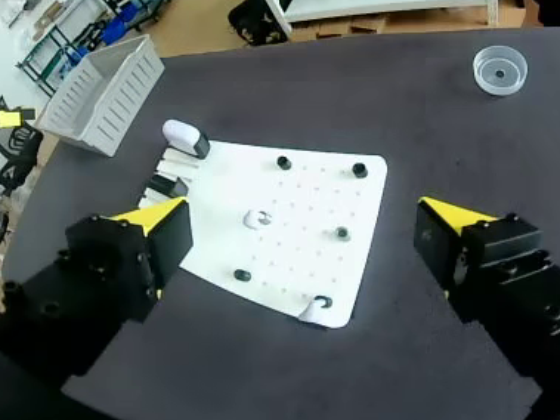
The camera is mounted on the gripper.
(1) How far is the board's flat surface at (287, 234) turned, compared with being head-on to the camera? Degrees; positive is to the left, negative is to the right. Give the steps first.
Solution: Normal (right, down, forward): x=-0.43, y=-0.34, z=-0.83
Result: 26
